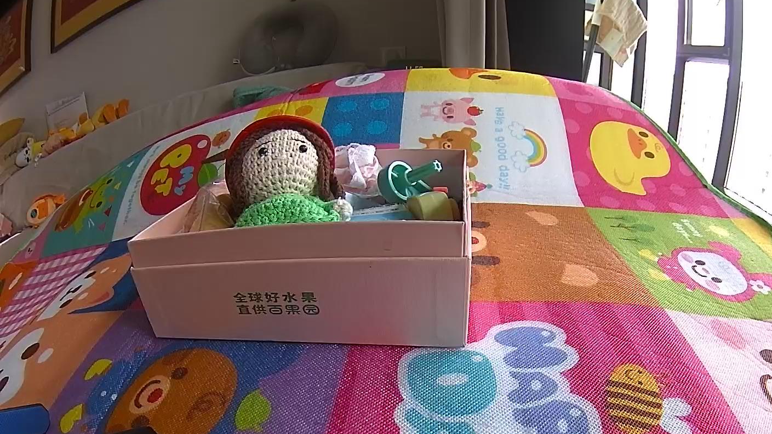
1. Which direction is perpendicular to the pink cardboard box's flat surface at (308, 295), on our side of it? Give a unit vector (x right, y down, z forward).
(-0.16, 0.32, -0.93)
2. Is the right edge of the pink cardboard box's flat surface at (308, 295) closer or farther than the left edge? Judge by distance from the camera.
closer
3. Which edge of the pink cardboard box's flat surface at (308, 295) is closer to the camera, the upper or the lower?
the upper edge
